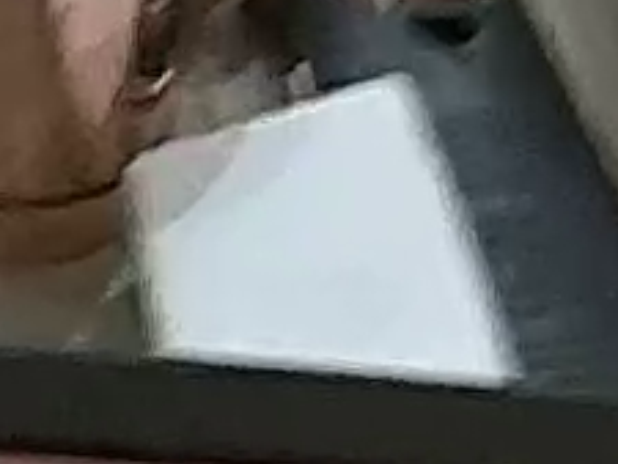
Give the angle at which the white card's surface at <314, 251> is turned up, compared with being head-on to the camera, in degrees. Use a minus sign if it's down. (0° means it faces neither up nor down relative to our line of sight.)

38

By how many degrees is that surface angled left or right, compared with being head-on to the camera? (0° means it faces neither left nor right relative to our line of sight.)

11° left

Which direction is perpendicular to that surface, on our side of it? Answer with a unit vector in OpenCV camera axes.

[-0.16, -0.62, -0.77]

